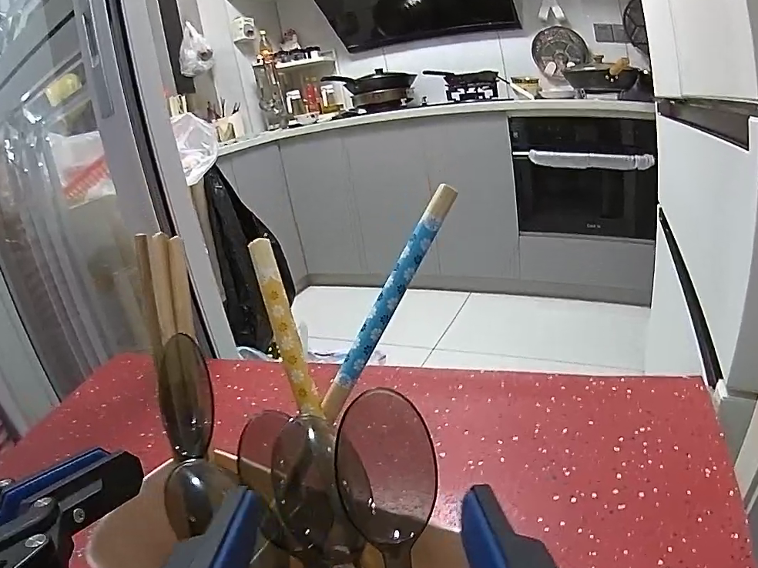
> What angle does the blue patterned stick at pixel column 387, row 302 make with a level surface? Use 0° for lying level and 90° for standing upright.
45 deg
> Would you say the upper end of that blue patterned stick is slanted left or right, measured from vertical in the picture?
Right
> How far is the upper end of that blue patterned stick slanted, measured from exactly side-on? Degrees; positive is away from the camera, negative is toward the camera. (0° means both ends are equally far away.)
5
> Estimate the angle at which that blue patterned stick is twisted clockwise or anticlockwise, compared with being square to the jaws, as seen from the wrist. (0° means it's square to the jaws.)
Clockwise by 28 deg
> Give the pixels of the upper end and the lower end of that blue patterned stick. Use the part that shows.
column 450, row 186 and column 325, row 418
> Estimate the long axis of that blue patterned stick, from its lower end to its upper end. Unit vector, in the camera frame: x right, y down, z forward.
[0.47, -0.88, 0.10]
